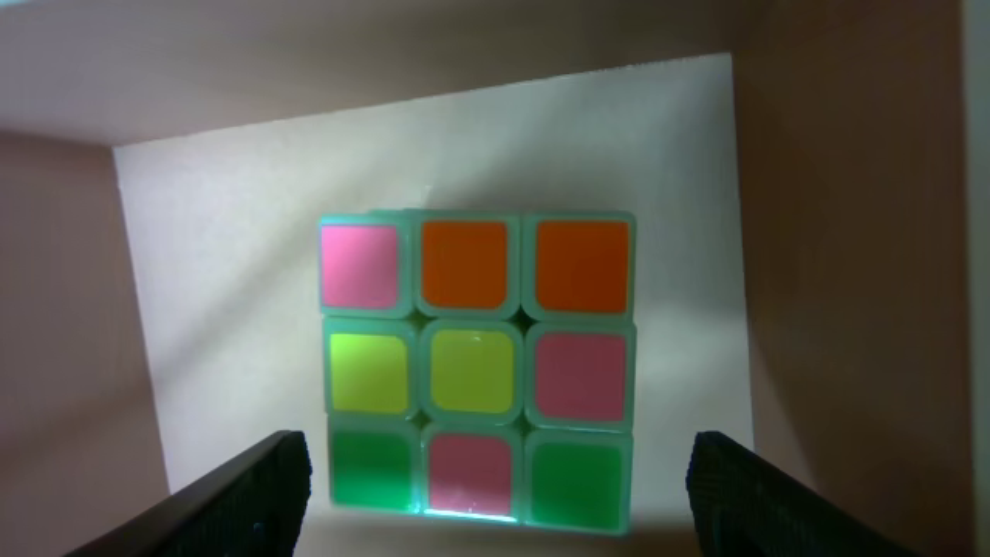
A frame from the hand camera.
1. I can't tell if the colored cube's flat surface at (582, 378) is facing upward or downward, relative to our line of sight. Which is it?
Down.
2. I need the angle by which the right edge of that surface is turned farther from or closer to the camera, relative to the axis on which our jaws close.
Closer by 8 degrees.
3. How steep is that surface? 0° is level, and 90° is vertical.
1 degree.
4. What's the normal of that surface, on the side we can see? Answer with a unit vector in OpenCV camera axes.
x=-0.14, y=0.08, z=-0.99
